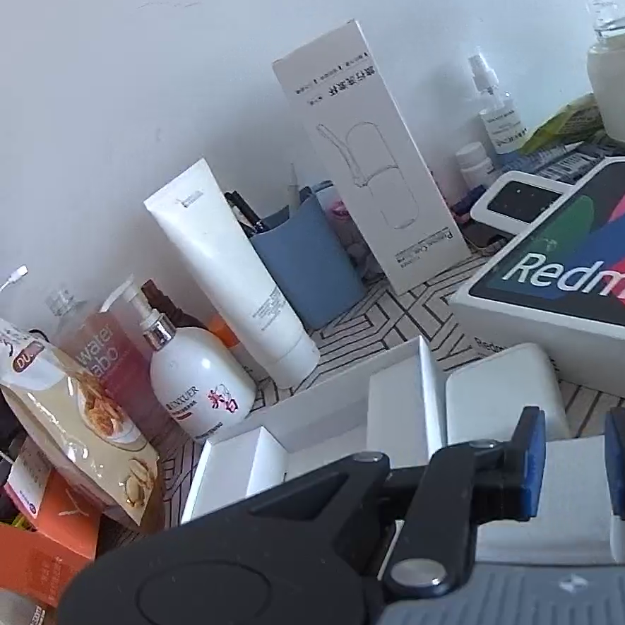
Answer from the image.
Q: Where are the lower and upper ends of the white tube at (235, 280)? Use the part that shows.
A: (303, 379) and (175, 177)
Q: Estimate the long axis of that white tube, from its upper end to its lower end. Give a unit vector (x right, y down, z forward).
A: x=0.55, y=0.79, z=0.27
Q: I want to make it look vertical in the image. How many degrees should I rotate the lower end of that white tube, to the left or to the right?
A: turn it 32 deg left
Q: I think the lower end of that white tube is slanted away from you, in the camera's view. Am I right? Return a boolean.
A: true
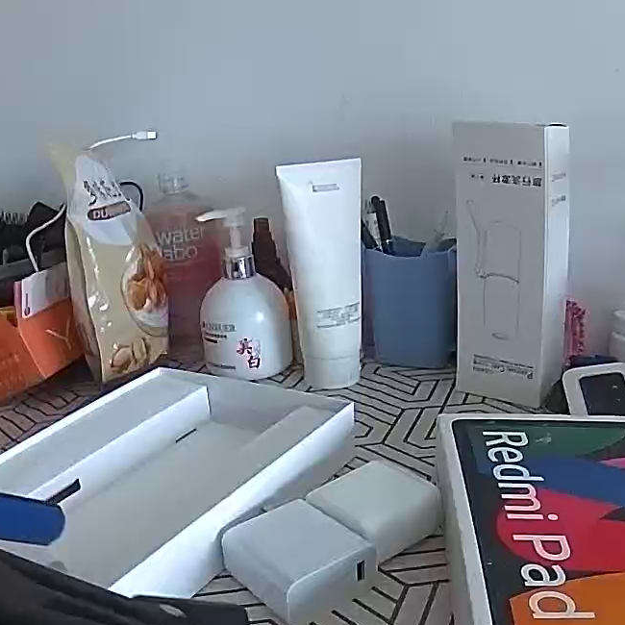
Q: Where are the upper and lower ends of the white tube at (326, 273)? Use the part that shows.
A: (318, 160) and (333, 387)
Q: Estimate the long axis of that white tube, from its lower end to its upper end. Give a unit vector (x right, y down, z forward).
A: x=-0.06, y=-0.97, z=-0.22
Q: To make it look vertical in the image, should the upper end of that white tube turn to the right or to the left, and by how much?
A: turn it 4 deg right
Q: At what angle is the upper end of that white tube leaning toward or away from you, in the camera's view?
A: 10 deg toward
